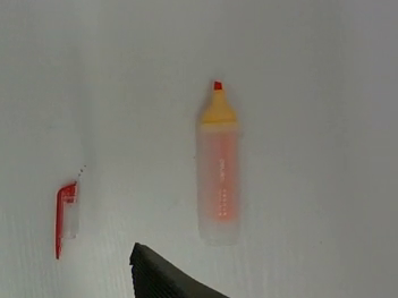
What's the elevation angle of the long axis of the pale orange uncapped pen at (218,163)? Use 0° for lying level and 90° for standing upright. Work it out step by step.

Ends: upper (216,80); lower (219,243)
Axis, lower to upper (right, down, forward): [-0.03, -1.00, -0.05]
Up: [0.31, 0.02, -0.95]
Result: 1°

